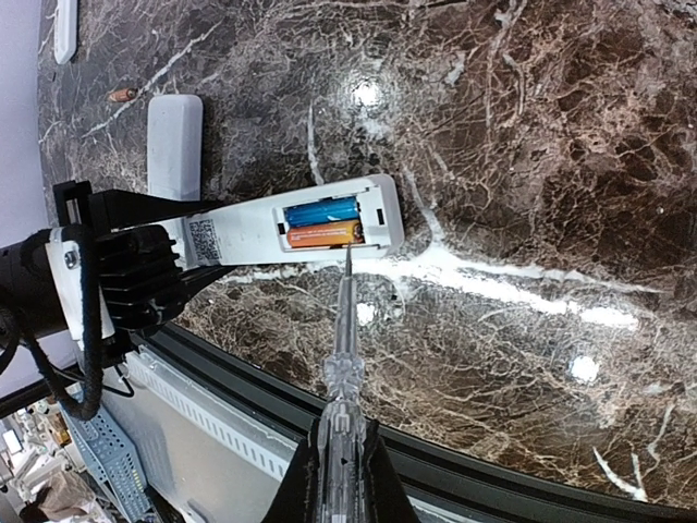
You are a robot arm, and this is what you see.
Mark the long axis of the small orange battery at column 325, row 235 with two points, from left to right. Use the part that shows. column 287, row 240 and column 363, row 231
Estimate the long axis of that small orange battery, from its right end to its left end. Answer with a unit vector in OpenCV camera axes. x=-0.79, y=0.04, z=0.61
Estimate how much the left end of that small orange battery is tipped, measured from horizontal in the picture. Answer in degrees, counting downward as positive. 7
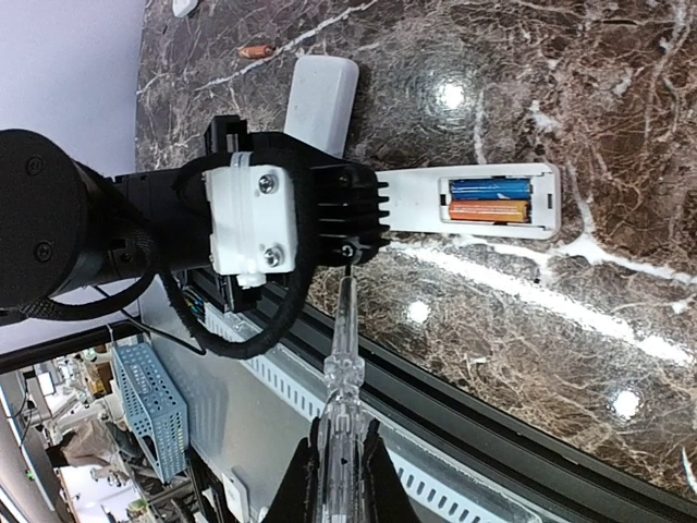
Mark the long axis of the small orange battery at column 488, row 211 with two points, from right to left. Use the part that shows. column 527, row 211 and column 449, row 210
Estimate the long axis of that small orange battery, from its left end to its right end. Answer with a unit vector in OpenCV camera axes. x=0.73, y=0.08, z=-0.68
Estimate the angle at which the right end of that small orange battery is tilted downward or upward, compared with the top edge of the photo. downward by 1°
